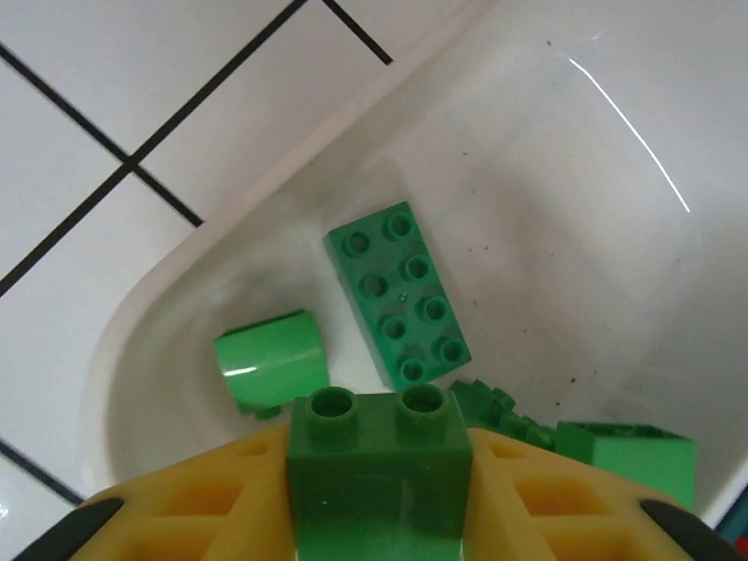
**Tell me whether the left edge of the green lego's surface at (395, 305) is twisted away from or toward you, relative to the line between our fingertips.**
Toward me

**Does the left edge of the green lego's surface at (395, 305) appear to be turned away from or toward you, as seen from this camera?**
Toward me

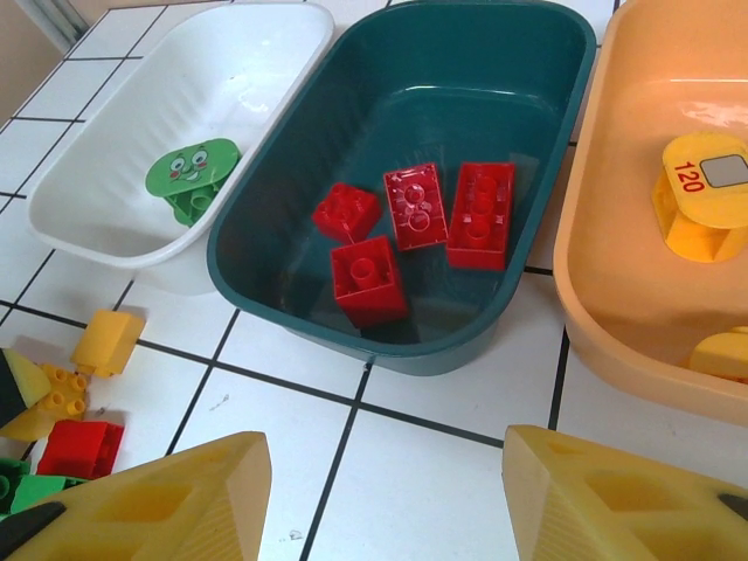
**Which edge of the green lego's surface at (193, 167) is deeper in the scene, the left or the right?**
The left edge

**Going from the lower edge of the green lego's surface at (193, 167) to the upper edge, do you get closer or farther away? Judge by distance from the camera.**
Farther away

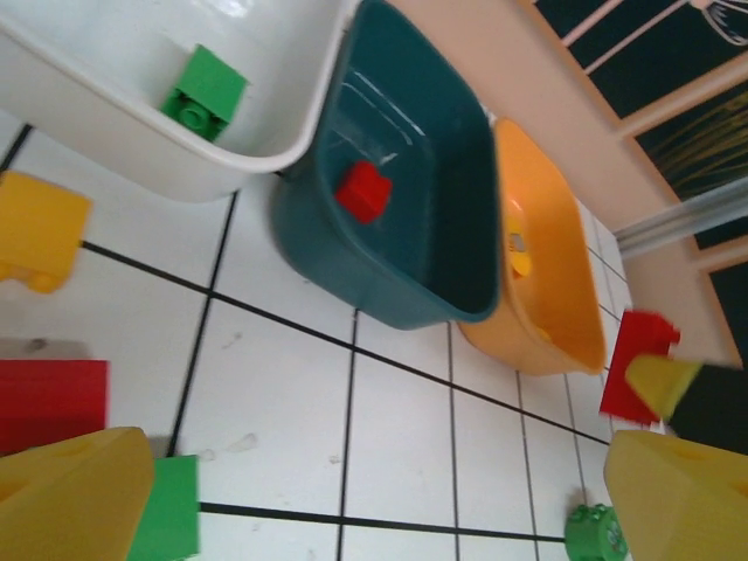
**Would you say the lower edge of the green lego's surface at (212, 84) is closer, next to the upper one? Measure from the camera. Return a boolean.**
True

